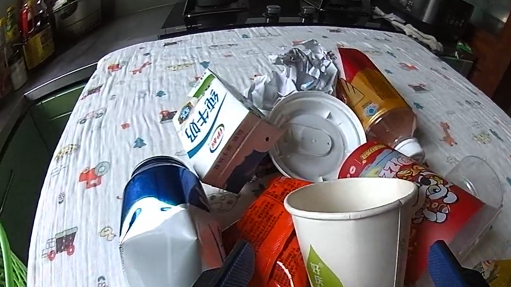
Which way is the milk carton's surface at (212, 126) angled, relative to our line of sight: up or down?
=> up
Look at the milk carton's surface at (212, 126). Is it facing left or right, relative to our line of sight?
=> left
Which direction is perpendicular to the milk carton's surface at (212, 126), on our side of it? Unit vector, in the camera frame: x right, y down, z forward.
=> x=-0.69, y=-0.33, z=-0.64
